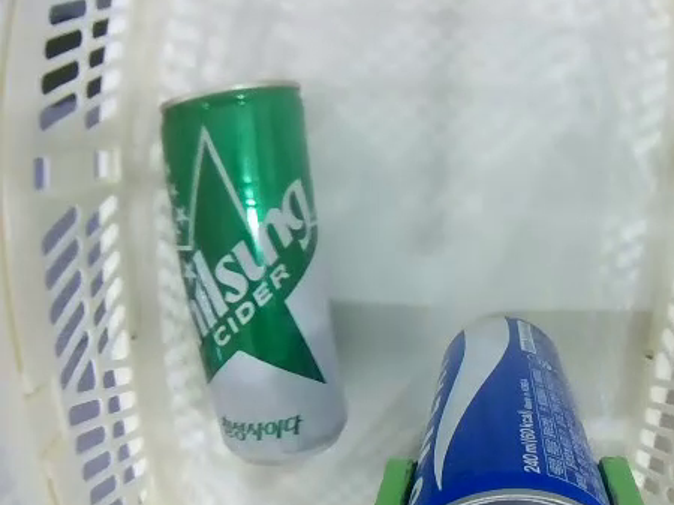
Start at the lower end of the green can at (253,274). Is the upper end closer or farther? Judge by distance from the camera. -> closer
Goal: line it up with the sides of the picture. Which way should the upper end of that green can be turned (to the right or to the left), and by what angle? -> turn it to the right by 10 deg
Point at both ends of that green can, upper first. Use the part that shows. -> (227,87) and (295,458)
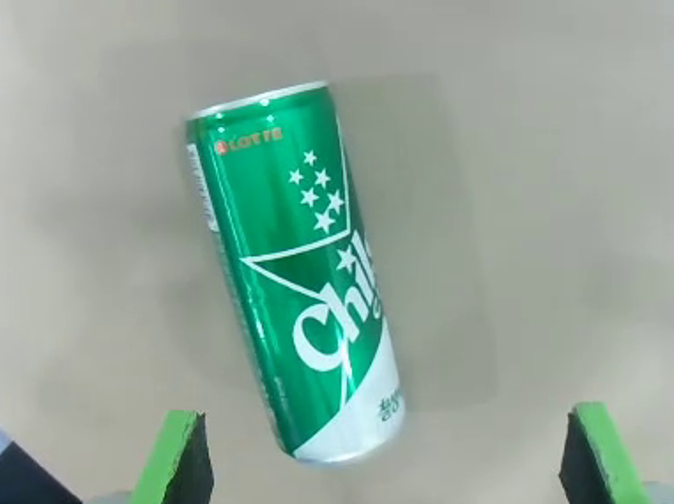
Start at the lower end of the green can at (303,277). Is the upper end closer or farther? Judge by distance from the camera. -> closer
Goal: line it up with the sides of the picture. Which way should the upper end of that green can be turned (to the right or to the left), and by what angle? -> turn it to the right by 15 deg
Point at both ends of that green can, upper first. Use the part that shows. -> (254,95) and (354,457)
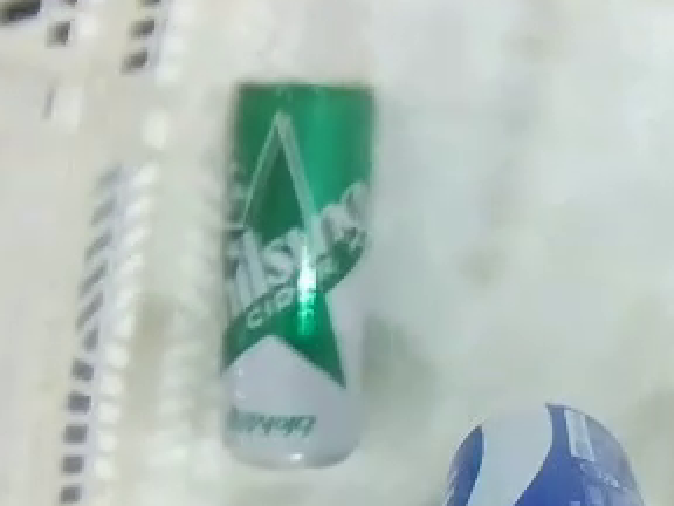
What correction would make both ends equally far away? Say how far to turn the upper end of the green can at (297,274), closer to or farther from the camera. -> turn it farther from the camera by 3 deg
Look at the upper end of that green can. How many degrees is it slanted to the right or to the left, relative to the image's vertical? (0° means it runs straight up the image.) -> to the right by 2 deg
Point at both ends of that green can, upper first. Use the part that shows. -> (308,83) and (292,465)
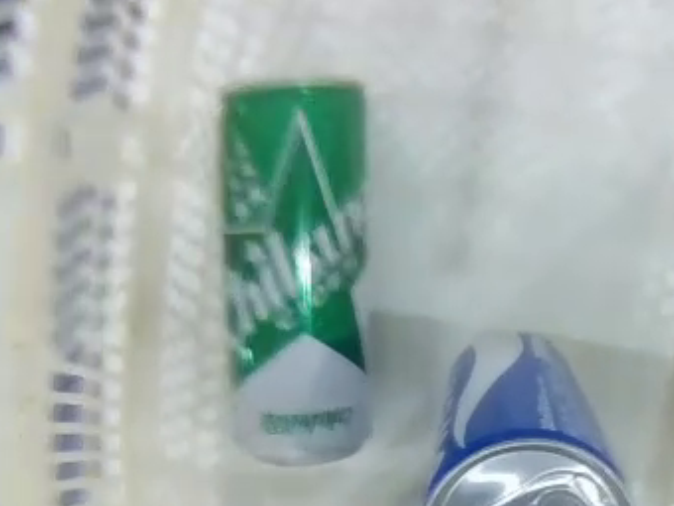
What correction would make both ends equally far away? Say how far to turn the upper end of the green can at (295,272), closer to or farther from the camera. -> turn it farther from the camera by 6 deg
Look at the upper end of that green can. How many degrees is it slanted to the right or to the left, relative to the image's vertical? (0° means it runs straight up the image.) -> to the right by 2 deg
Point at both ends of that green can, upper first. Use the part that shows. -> (306,81) and (295,464)
